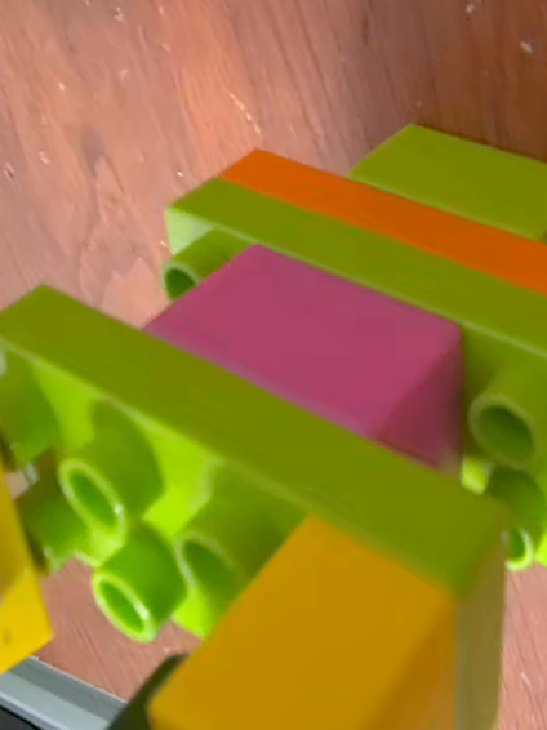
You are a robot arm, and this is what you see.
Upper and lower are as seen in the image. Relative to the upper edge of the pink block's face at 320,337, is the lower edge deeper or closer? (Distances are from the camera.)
Closer
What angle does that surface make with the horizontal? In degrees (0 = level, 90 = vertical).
86 degrees
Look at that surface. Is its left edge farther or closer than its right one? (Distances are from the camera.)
Farther
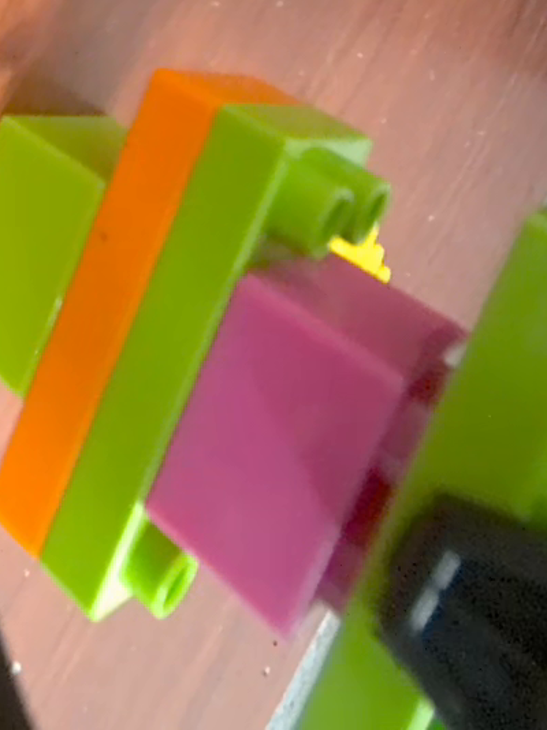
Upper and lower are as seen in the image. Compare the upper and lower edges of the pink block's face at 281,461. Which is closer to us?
Upper
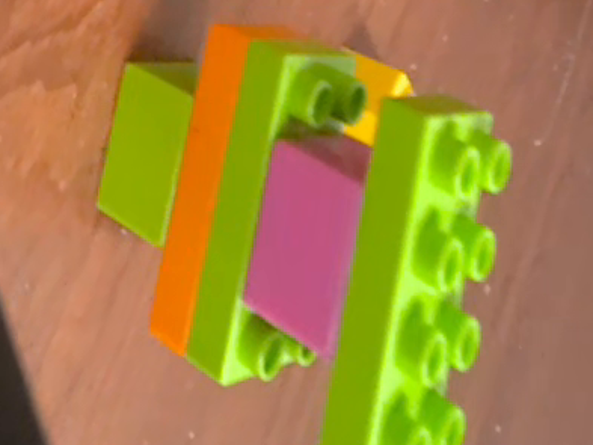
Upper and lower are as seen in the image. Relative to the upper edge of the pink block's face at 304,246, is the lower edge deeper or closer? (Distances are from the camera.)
Deeper
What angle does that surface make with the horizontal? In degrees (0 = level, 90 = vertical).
84 degrees
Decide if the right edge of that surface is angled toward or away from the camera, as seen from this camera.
Toward
